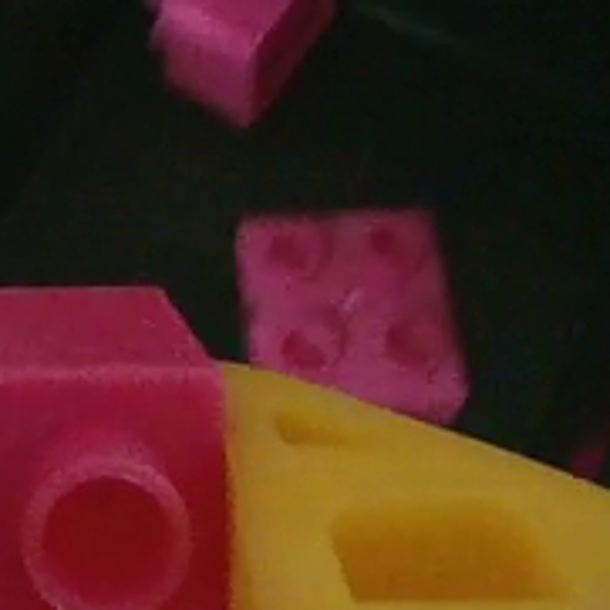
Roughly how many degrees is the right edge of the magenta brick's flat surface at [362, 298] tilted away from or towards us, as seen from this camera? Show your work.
Normal (right, down, forward): x=0.09, y=-0.23, z=-0.97
Result: 7 degrees away
